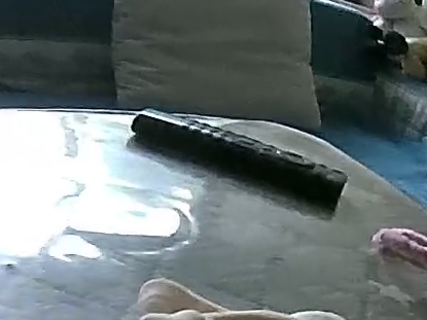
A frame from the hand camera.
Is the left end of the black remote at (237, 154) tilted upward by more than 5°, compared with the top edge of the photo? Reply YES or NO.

YES

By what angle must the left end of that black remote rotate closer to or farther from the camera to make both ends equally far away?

turn it closer to the camera by 8°

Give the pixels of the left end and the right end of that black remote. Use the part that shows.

(132, 120) and (342, 193)

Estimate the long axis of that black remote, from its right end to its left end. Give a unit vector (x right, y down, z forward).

[-0.93, -0.32, 0.17]

